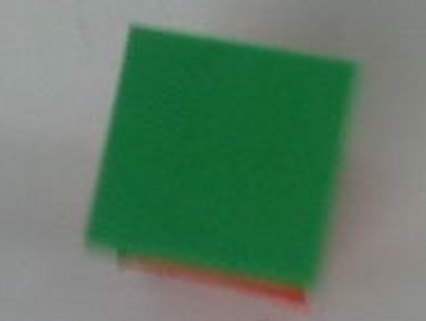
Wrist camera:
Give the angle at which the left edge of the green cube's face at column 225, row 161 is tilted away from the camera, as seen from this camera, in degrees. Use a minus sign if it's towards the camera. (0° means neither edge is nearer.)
3
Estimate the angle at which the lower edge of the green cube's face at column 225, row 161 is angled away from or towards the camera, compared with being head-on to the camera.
Towards by 5 degrees
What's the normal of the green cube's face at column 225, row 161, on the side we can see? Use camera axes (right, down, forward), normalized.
x=-0.06, y=-0.08, z=-0.99
